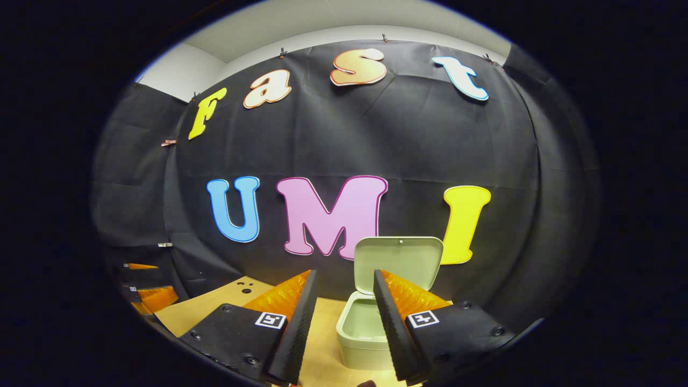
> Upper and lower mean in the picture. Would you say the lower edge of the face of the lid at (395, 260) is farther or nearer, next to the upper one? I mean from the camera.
farther
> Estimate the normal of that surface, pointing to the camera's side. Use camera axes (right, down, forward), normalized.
(-0.24, 0.17, -0.96)
